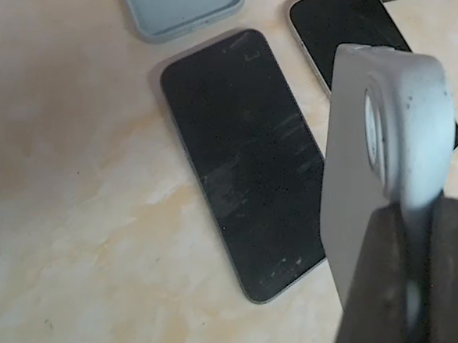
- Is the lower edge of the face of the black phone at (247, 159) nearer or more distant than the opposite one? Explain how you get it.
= Normal (right, down, forward): [0.01, -0.18, -0.98]
Result: Nearer.
